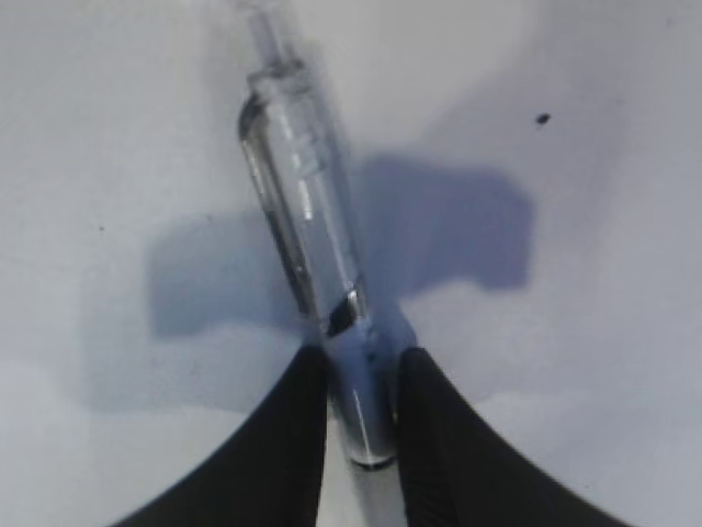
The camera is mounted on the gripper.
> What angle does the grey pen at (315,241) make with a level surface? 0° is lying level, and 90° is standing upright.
1 degree
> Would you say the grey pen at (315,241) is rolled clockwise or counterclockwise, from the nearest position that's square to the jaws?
CCW
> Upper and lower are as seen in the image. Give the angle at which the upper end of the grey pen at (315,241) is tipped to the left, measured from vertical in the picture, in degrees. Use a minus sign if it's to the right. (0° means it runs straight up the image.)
16
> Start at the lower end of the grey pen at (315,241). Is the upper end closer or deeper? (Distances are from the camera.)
closer
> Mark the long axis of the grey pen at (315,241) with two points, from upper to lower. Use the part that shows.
(247,10) and (381,466)
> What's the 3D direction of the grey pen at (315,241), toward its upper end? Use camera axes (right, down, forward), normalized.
(-0.25, -0.91, -0.32)
